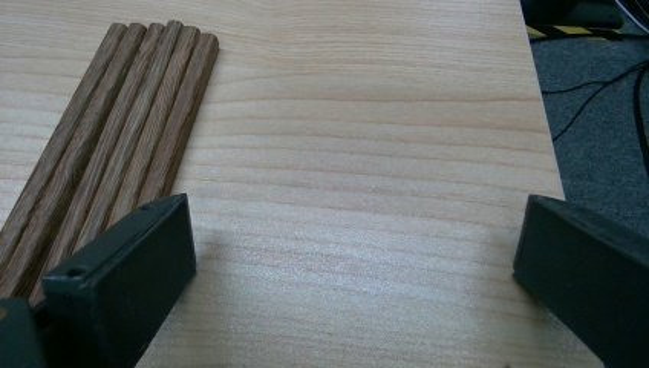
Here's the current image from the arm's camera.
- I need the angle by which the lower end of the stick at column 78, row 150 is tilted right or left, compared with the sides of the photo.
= 25 degrees left
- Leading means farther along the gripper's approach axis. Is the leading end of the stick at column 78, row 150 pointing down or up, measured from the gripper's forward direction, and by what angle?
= 47 degrees up
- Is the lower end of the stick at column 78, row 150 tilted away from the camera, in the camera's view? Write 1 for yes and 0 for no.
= 0
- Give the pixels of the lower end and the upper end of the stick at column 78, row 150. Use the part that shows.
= column 9, row 295 and column 138, row 23
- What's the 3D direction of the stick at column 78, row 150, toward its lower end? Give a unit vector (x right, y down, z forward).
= (-0.09, 0.90, -0.43)
